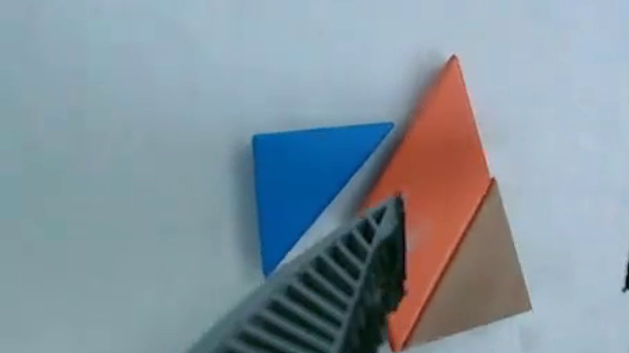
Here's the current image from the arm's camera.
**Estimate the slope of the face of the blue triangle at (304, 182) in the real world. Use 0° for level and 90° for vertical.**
2 deg

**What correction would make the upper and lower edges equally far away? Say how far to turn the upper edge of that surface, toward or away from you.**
Turn it away from me by 3 deg

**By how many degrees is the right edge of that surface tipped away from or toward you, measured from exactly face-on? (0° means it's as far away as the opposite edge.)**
Toward me by 1 deg

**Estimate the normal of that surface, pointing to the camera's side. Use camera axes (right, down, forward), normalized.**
(0.00, 0.05, -1.00)

